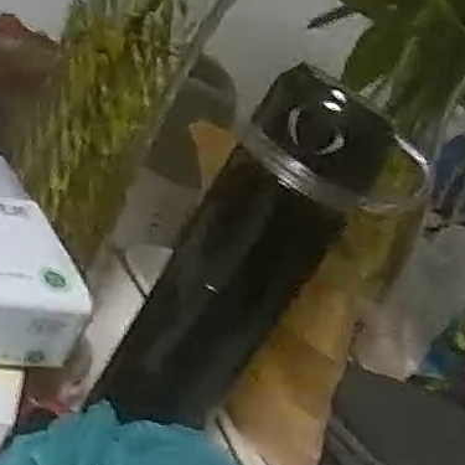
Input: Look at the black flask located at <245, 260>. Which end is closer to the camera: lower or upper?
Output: the upper end
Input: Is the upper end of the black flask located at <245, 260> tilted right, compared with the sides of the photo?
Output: yes
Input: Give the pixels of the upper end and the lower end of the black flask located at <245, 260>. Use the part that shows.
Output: <348, 92> and <135, 430>
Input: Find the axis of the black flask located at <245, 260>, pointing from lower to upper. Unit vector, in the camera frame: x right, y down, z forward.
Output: x=0.51, y=-0.81, z=-0.29
